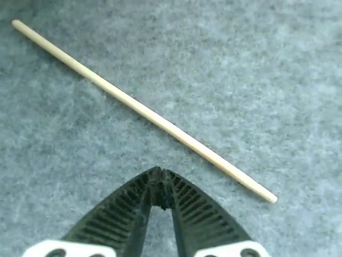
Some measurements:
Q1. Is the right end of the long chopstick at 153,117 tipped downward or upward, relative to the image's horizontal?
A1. Down

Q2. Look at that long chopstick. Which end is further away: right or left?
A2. Left

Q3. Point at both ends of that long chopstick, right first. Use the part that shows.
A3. 276,200 and 11,22

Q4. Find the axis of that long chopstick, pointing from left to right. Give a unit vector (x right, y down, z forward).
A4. [0.82, 0.55, -0.14]

